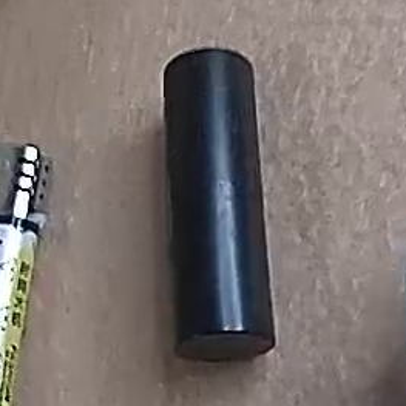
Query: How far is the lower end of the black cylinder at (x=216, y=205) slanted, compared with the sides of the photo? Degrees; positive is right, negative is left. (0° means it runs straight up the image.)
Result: 3
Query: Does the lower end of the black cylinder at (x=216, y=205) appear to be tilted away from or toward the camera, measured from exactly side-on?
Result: Toward the camera
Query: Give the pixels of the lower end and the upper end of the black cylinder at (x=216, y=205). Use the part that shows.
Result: (x=228, y=363) and (x=210, y=48)
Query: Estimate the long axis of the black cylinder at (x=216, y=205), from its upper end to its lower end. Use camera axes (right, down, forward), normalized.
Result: x=0.05, y=0.92, z=-0.38
